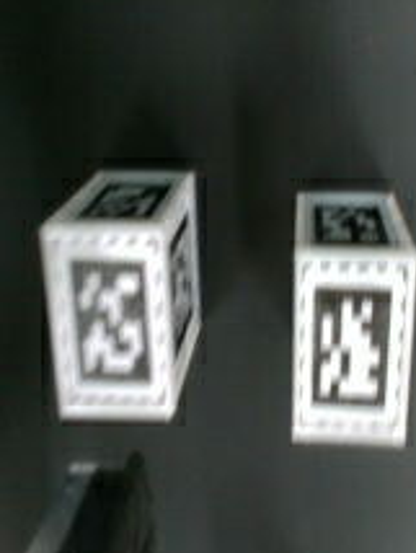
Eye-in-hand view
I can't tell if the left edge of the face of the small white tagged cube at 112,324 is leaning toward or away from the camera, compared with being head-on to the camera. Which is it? Away
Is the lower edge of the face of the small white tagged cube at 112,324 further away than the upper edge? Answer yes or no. Yes
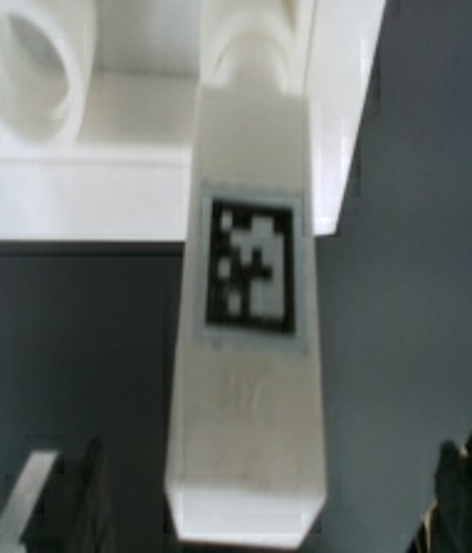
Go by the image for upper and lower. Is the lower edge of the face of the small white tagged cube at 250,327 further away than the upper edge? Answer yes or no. No
